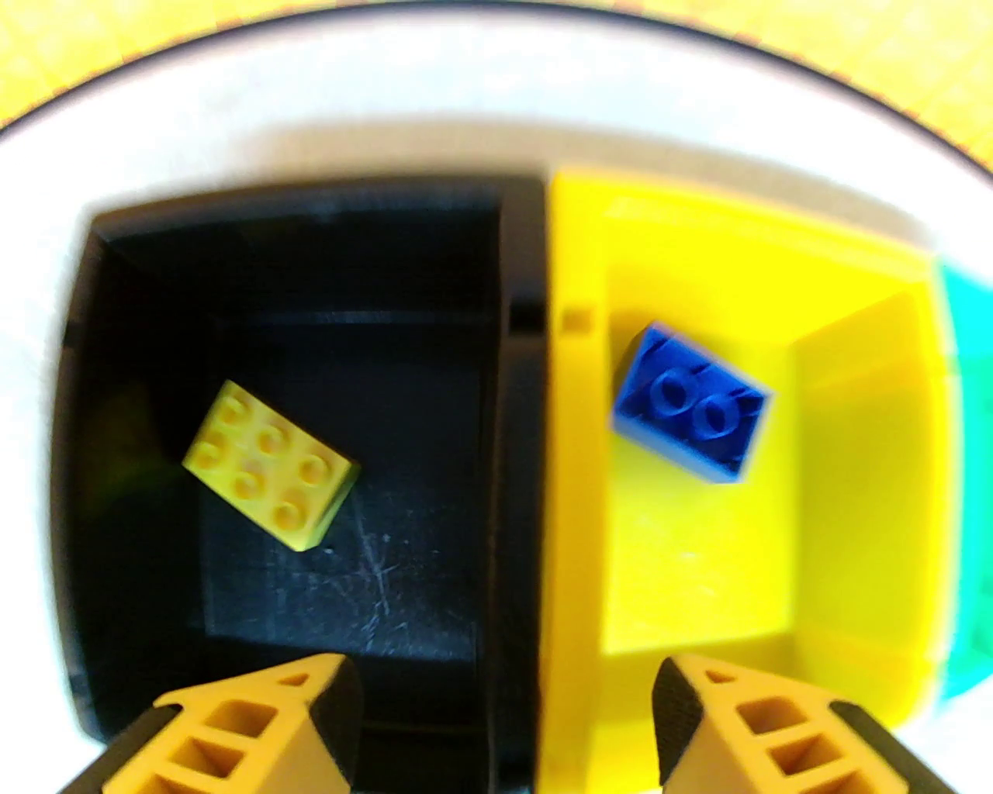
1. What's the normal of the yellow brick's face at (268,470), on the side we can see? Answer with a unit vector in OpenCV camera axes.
(0.09, -0.14, -0.99)
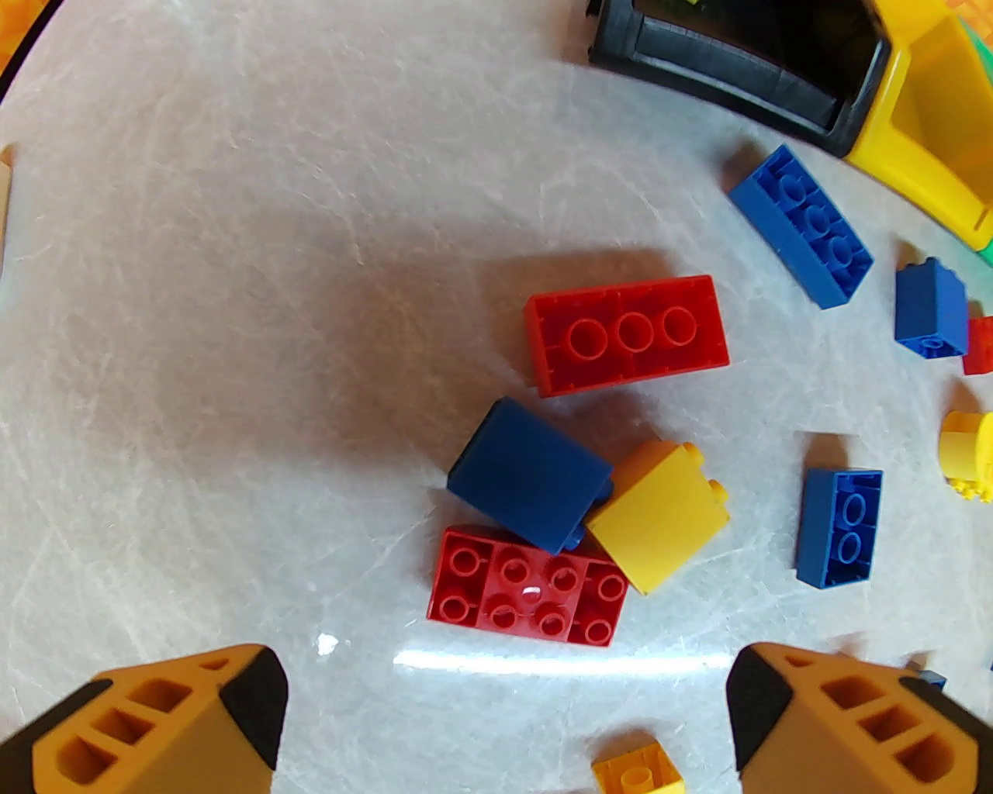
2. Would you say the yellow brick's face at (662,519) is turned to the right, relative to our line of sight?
Yes
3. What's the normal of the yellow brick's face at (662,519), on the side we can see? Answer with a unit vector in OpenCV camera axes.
(0.08, -0.02, -1.00)
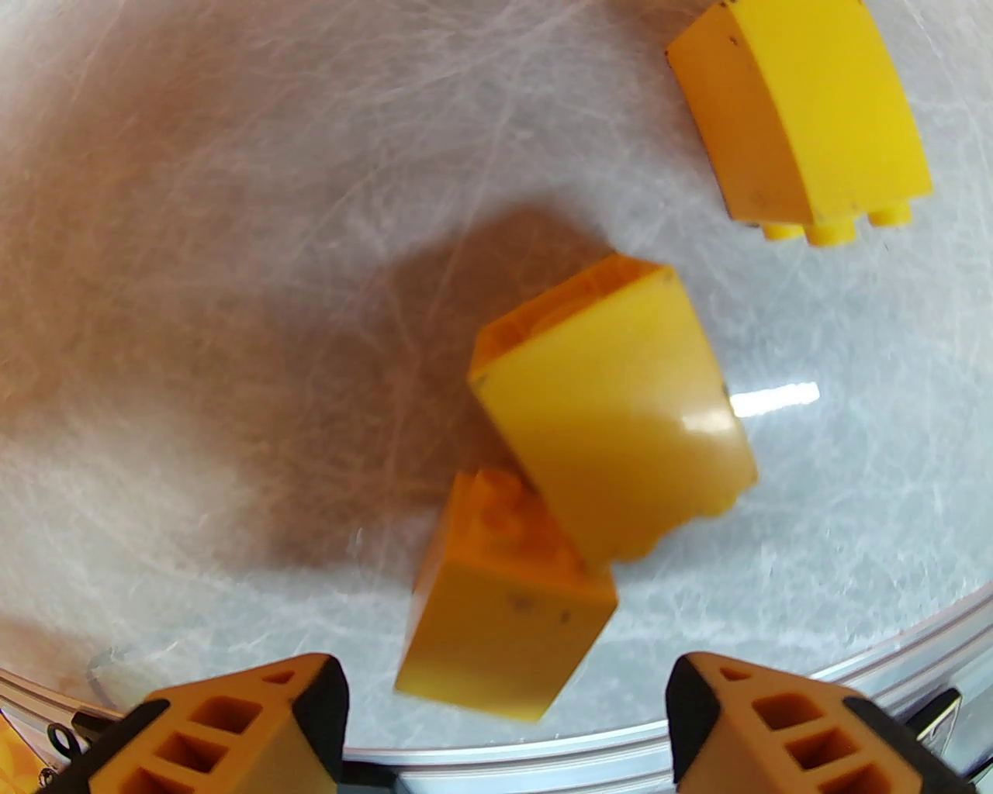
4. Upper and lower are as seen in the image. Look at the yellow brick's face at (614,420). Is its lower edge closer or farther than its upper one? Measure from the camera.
Farther
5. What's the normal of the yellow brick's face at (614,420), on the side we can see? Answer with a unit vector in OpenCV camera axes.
(-0.02, 0.33, -0.94)
